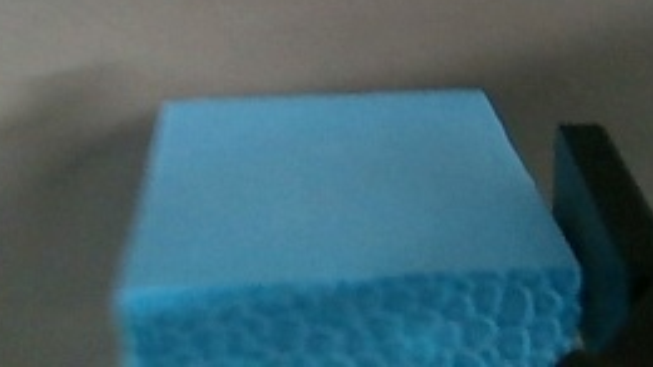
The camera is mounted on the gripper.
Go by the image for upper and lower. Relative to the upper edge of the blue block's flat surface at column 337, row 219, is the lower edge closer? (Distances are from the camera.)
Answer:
yes
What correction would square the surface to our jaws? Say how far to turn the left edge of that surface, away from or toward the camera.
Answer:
0 deg
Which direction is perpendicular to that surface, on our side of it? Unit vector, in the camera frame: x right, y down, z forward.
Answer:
[-0.02, -0.88, -0.48]
